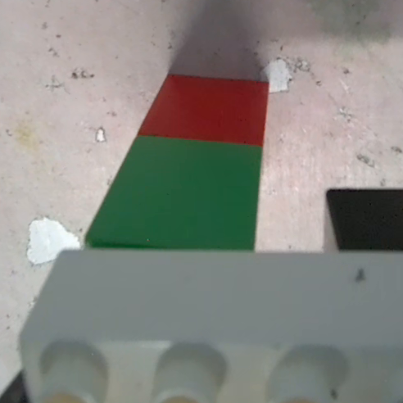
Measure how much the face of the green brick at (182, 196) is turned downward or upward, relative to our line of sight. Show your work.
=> Normal (right, down, forward): (0.02, -0.78, -0.63)
Result: Up by 52°.
